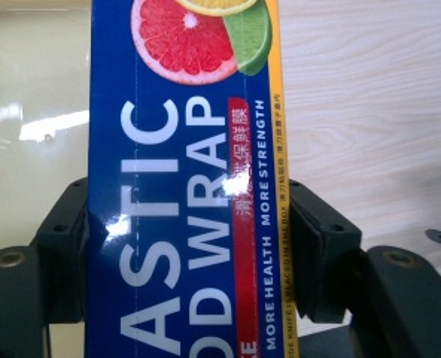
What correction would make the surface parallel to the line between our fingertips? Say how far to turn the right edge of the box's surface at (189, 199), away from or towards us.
Turn it towards us by 1 deg
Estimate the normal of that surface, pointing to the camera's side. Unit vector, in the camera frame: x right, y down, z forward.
(0.23, -0.14, -0.96)
